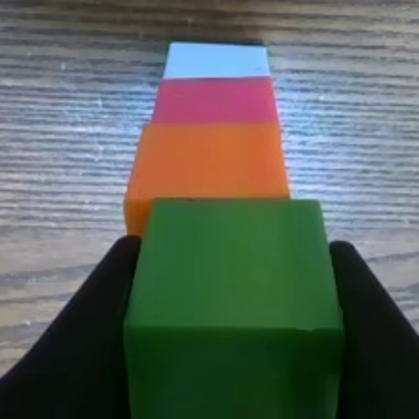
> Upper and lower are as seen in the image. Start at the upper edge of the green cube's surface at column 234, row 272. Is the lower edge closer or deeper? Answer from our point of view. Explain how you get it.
Normal (right, down, forward): [-0.01, -0.73, -0.68]
Result: closer
